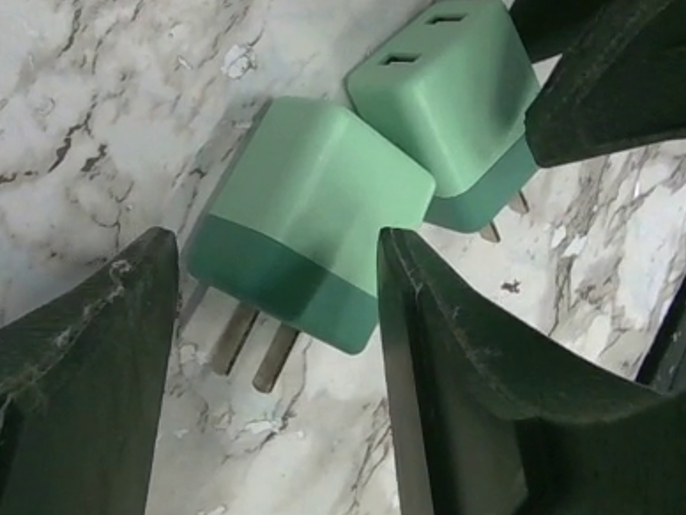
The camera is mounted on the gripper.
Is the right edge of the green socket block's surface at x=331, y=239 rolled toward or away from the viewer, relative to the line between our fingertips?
away
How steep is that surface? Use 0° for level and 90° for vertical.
3 deg
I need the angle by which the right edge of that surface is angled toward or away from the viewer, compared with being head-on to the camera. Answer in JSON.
{"direction": "away", "degrees": 37}
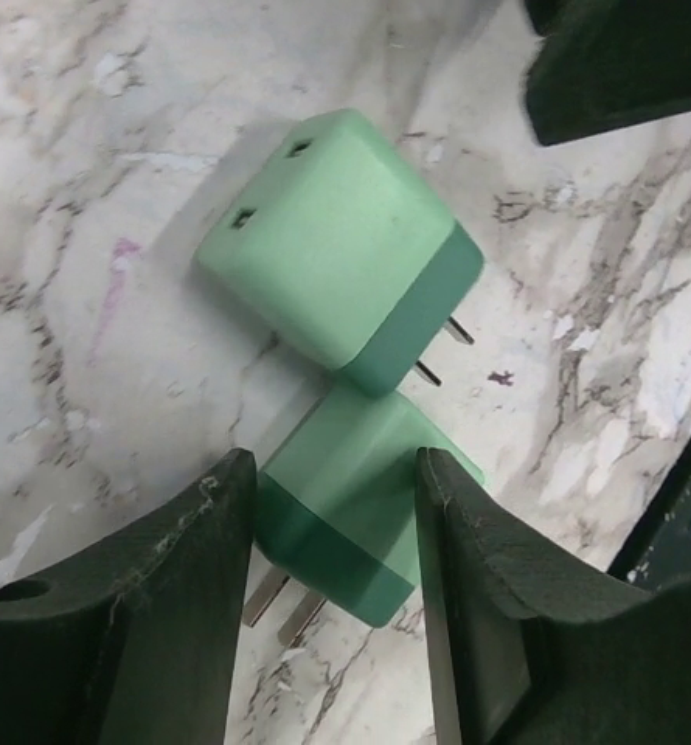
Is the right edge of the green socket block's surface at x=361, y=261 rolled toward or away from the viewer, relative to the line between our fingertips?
away
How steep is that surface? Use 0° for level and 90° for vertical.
2 deg
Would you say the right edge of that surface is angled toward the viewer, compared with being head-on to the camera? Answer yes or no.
no
